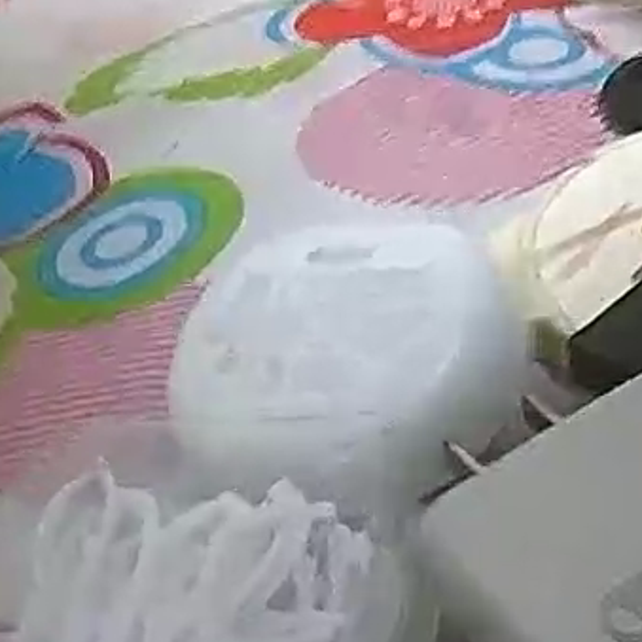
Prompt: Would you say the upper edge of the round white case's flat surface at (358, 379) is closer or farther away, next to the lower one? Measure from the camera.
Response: Farther away.

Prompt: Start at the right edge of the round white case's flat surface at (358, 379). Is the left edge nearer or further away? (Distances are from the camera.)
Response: Further away.

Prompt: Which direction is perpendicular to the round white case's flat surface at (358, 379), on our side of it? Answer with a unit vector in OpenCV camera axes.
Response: (-0.36, -0.50, -0.79)

